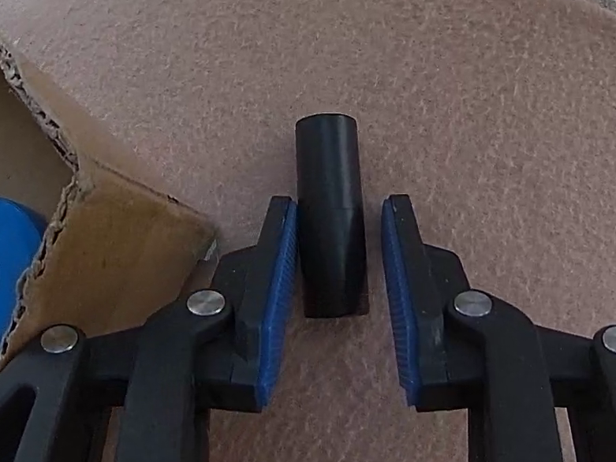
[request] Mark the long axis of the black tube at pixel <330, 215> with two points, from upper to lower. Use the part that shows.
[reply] <322, 113> and <338, 318>
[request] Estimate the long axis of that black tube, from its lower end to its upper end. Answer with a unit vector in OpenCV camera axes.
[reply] x=-0.07, y=-1.00, z=0.00
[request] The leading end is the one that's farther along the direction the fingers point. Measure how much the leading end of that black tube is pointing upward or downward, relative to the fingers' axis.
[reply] Upward by 58 degrees
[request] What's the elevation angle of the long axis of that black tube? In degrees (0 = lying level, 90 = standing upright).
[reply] 7 degrees
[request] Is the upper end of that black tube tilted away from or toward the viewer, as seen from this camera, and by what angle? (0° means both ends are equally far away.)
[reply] Away from the viewer by 2 degrees
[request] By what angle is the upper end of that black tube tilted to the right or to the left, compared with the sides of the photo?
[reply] To the left by 5 degrees
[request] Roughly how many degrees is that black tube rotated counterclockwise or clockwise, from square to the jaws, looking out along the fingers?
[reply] Counterclockwise by 6 degrees
